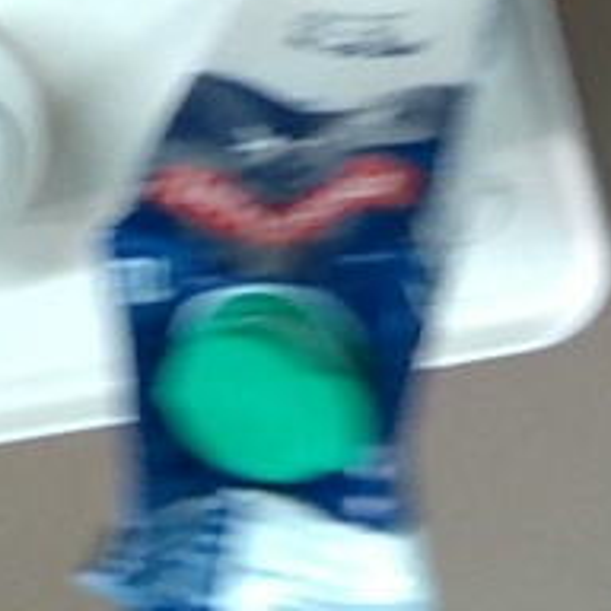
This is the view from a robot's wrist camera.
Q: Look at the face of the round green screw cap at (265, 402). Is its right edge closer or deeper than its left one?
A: Closer.
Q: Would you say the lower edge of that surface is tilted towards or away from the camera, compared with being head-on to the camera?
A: Away.
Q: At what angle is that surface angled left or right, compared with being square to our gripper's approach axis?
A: Left by 10 deg.
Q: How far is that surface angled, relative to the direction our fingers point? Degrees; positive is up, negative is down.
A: -2
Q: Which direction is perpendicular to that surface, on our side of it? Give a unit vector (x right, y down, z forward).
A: [-0.24, 0.47, -0.85]
